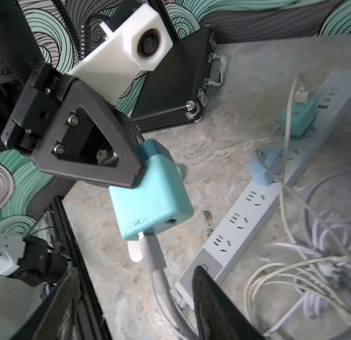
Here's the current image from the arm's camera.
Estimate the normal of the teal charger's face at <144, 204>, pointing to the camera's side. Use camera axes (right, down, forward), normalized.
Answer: [-0.28, -0.14, -0.95]
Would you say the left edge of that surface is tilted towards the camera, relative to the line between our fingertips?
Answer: No
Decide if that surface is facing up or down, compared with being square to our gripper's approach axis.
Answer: Up
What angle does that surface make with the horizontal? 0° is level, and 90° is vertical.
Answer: 25 degrees
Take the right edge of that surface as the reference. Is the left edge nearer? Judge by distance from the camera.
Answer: No
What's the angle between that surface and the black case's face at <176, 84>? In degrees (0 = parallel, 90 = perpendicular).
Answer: 24 degrees
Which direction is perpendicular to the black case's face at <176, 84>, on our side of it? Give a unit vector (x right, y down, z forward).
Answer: [-0.41, -0.49, -0.77]
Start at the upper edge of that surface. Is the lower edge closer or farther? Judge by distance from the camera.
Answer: Closer
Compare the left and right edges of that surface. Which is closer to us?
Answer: Right
